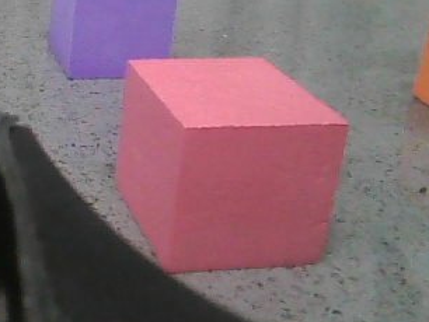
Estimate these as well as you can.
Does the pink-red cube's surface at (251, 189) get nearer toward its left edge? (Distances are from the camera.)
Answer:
yes
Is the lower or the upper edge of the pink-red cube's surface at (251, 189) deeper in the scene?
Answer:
lower
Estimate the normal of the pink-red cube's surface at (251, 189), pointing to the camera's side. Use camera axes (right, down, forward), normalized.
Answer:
(0.39, 0.50, -0.77)
